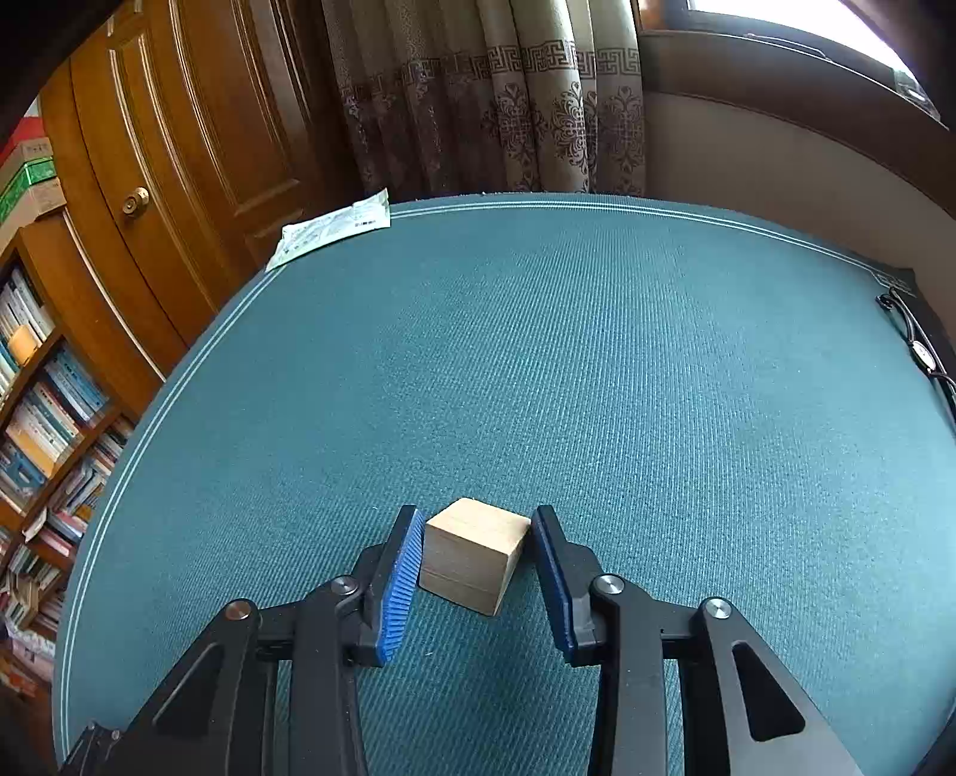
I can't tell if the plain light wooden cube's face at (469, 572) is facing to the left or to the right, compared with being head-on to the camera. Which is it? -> left
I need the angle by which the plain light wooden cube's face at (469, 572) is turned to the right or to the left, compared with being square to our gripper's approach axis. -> 21° left
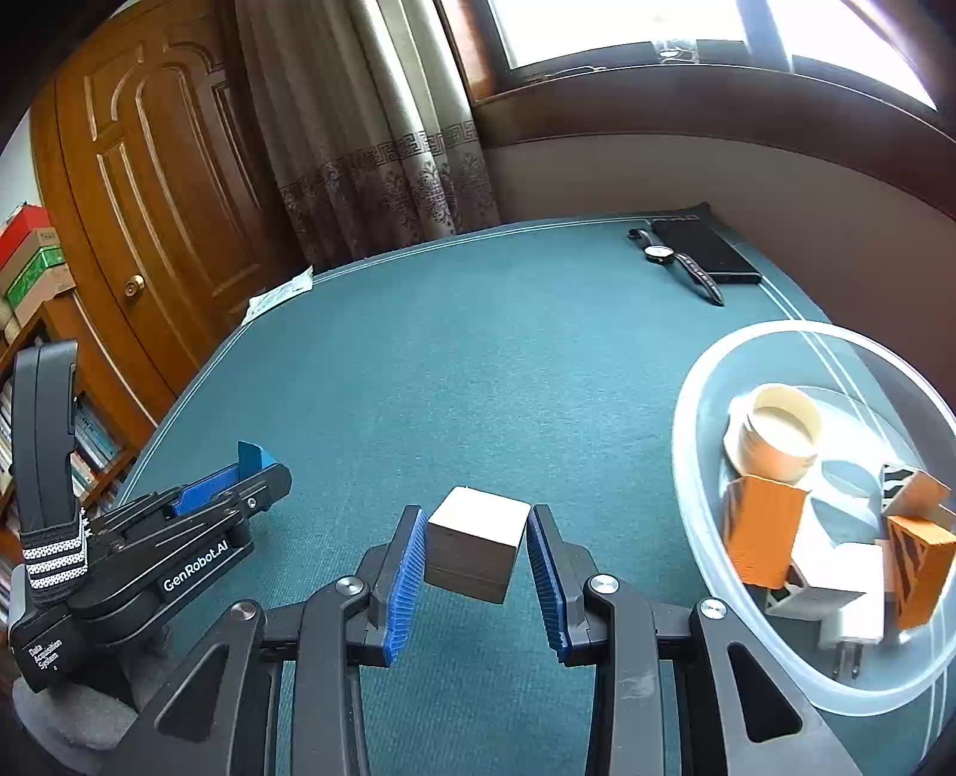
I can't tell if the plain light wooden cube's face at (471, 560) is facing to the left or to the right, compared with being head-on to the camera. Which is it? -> left
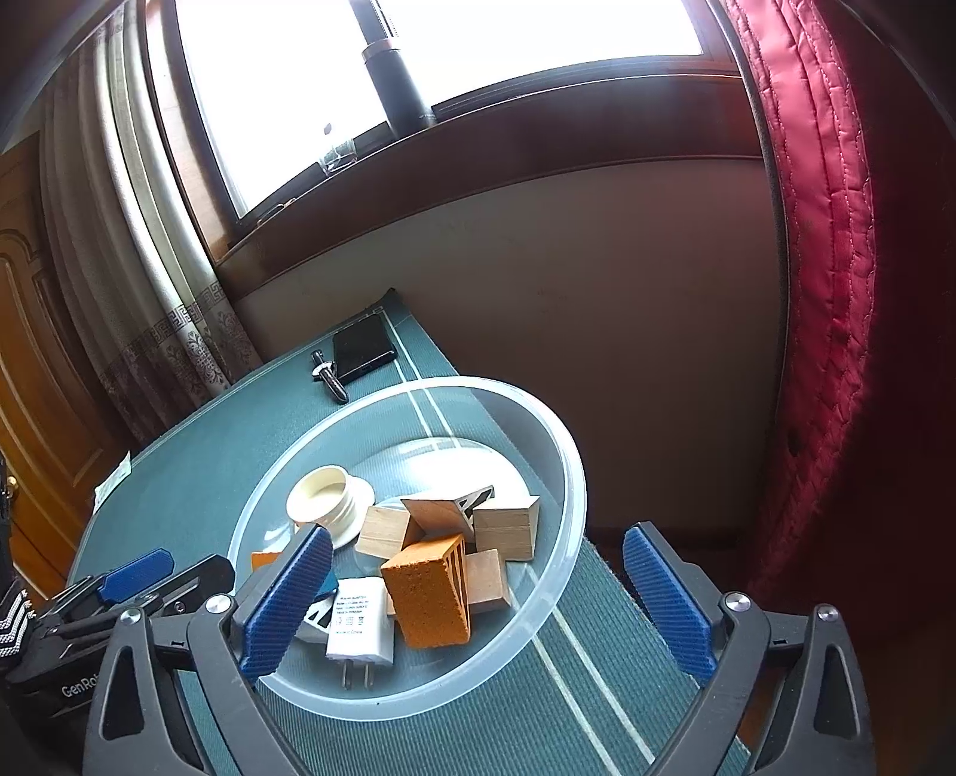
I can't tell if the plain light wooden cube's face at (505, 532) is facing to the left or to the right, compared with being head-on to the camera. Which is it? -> left
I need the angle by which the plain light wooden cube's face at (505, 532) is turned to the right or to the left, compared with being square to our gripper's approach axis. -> 20° left
